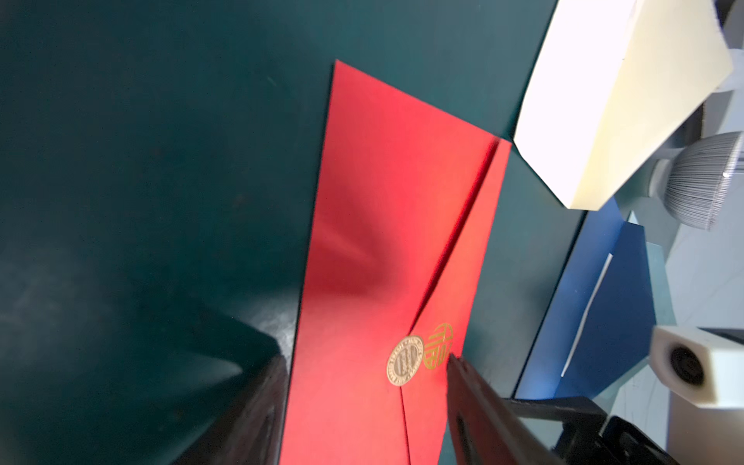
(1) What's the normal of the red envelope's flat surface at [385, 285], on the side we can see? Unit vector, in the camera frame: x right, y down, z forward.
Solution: x=0.56, y=0.23, z=-0.80
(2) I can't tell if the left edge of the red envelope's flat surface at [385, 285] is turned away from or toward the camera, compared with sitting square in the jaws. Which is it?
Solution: Toward.
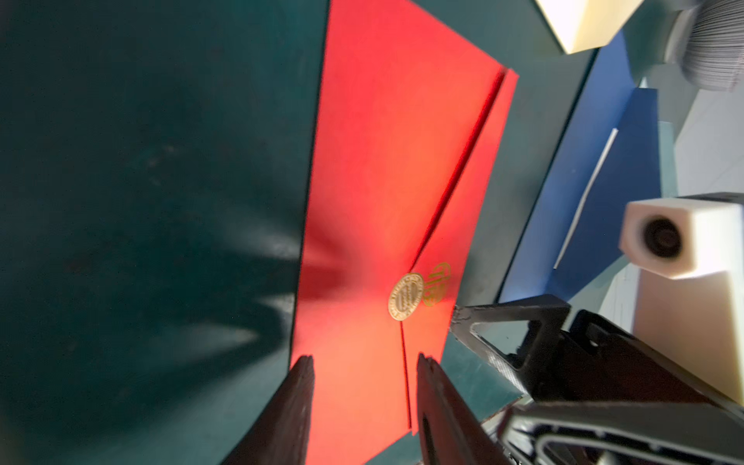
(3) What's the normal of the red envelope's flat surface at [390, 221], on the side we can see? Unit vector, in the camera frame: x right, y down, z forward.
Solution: x=0.59, y=0.32, z=-0.74
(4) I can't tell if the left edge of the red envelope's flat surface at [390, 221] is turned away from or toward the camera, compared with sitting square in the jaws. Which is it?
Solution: Toward.
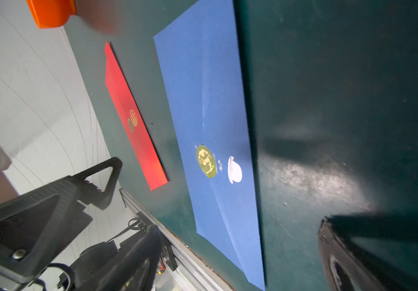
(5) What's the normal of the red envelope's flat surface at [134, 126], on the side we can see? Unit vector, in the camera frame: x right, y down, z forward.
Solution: x=-0.76, y=0.30, z=-0.58
